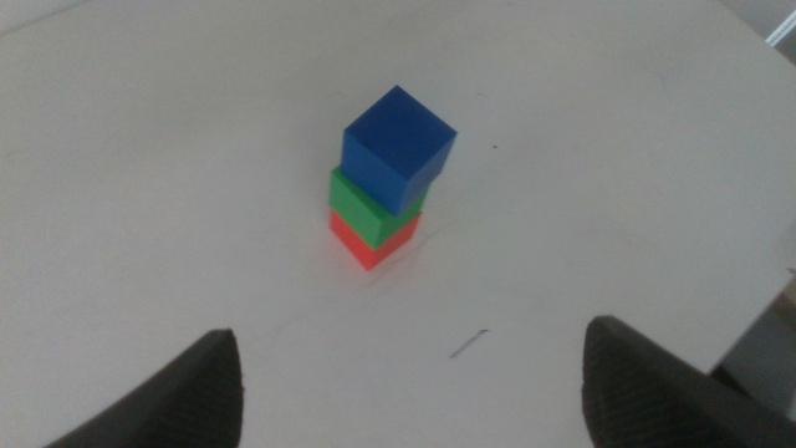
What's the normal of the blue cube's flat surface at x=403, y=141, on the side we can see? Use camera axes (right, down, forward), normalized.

[0.09, -0.41, -0.91]

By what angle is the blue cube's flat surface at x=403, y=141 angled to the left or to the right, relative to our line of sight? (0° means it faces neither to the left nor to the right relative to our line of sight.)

Right by 7 degrees

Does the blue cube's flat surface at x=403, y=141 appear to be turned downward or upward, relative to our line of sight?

Up

